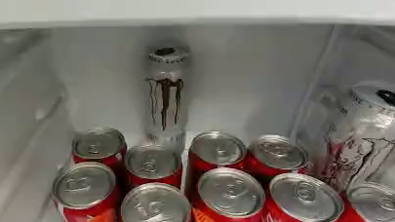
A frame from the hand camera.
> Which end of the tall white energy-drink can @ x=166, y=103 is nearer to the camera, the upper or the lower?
Upper
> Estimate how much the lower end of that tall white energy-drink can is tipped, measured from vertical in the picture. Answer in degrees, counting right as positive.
1
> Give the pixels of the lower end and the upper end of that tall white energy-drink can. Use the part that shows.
x=167, y=154 and x=166, y=45
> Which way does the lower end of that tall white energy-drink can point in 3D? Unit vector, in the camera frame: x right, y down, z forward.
[-0.06, 0.88, 0.47]
